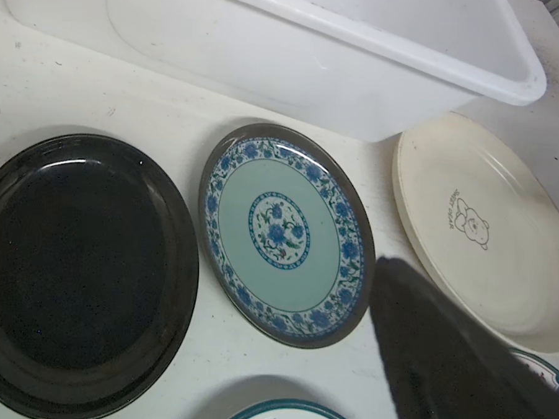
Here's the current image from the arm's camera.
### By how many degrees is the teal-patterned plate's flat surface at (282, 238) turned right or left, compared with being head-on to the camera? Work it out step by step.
Normal (right, down, forward): x=0.51, y=-0.29, z=-0.81
Result: right by 32°

